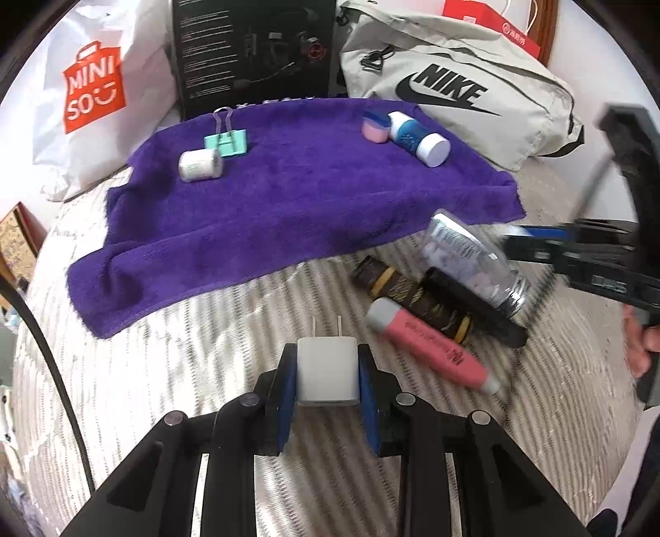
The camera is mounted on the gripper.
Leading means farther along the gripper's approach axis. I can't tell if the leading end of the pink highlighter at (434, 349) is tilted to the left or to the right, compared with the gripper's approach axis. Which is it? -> to the left
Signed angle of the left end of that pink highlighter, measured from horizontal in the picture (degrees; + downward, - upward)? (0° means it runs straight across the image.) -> -33
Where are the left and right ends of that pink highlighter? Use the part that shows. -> (369, 307) and (498, 390)
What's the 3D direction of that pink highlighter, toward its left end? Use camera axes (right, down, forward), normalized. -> x=-0.81, y=-0.50, z=0.31
